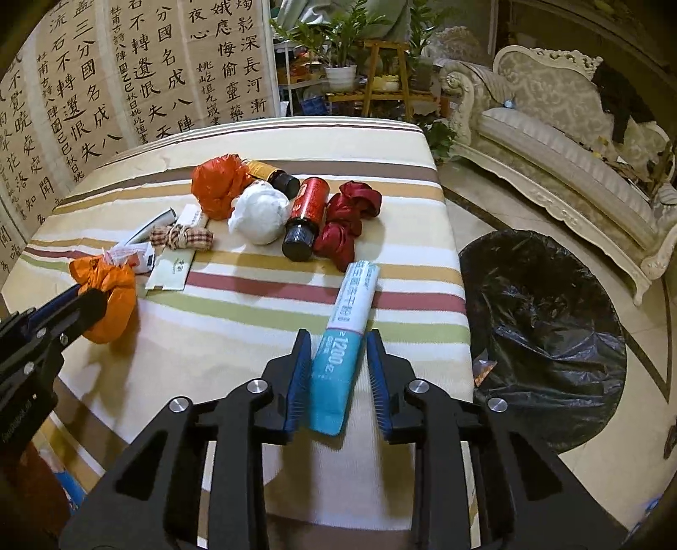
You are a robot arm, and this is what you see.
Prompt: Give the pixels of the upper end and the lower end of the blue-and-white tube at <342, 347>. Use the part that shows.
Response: <364, 260> and <318, 432>

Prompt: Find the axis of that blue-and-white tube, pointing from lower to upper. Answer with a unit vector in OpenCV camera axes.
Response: (0.25, -0.80, 0.55)

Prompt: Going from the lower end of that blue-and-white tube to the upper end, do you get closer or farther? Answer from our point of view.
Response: farther

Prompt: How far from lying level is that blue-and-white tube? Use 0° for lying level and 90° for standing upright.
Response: 3°

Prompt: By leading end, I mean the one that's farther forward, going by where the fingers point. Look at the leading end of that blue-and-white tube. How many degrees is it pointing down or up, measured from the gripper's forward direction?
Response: up by 40°

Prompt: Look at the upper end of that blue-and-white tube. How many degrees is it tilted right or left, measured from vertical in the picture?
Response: right by 15°

